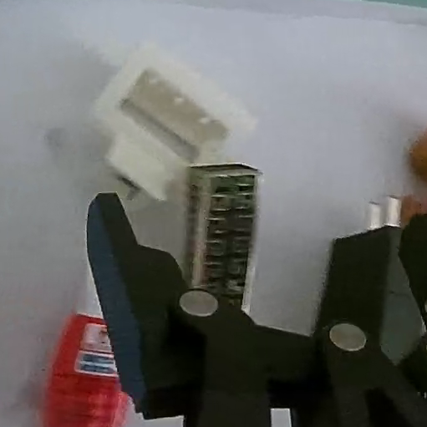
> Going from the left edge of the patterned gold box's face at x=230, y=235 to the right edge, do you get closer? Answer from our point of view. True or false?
false
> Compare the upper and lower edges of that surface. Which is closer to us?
the upper edge
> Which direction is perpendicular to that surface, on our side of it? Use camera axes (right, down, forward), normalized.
(0.35, 0.21, -0.91)
